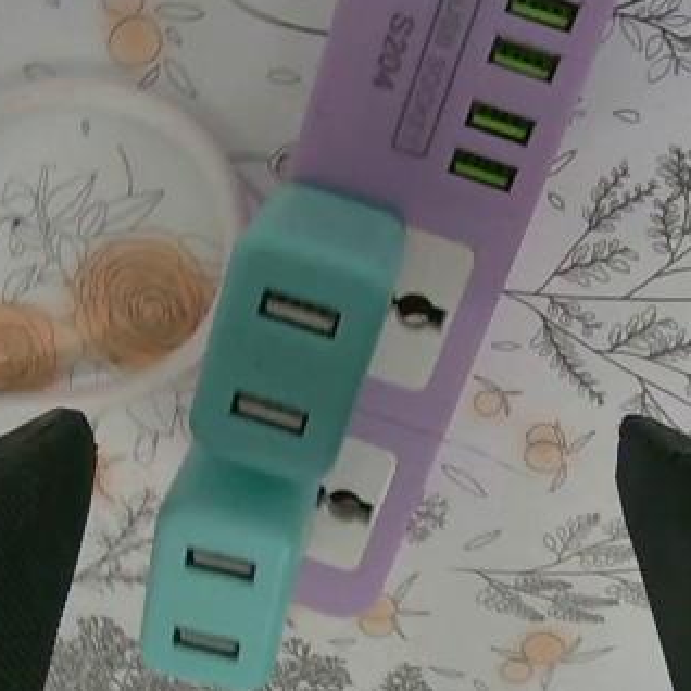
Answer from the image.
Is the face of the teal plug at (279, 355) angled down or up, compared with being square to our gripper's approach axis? Up
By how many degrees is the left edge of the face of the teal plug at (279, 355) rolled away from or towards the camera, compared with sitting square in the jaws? 5° away from the camera
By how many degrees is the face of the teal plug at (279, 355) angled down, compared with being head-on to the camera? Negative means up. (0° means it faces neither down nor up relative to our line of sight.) 21
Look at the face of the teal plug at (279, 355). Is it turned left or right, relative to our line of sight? Left
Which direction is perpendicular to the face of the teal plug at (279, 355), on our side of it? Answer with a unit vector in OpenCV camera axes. (-0.10, 0.35, -0.93)
